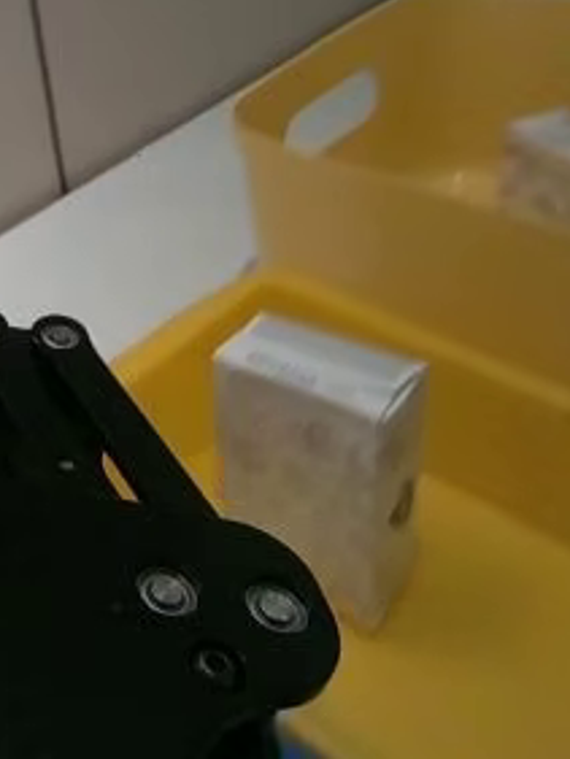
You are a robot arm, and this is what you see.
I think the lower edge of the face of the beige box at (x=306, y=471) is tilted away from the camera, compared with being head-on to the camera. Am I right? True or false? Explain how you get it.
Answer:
Normal (right, down, forward): x=-0.47, y=0.50, z=-0.73
Result: true
